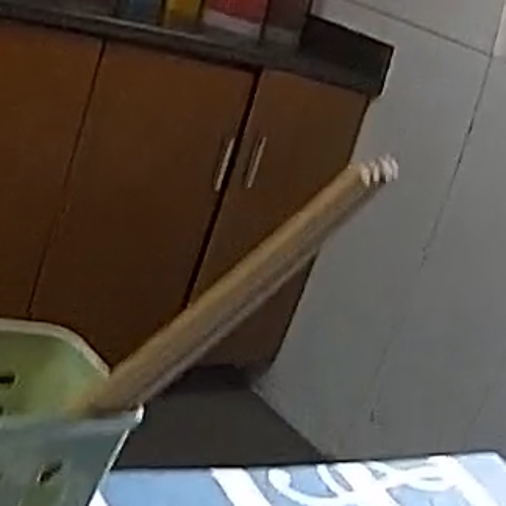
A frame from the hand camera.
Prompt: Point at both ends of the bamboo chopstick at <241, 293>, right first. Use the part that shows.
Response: <389, 155> and <84, 423>

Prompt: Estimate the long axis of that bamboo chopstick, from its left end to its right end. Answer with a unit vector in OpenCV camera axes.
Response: [0.72, -0.62, -0.30]

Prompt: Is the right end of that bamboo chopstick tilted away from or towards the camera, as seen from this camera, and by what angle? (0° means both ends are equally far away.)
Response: towards by 20 degrees

